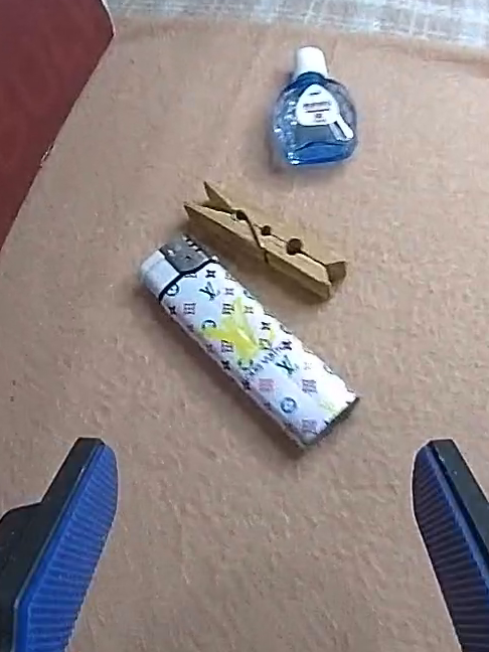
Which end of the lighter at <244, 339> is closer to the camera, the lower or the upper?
the lower end

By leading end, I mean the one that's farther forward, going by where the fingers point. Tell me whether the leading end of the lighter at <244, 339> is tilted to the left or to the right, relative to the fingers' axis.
left

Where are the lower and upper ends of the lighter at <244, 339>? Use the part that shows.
<332, 429> and <158, 248>

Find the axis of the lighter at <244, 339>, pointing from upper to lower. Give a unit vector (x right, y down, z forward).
x=0.64, y=0.66, z=-0.39

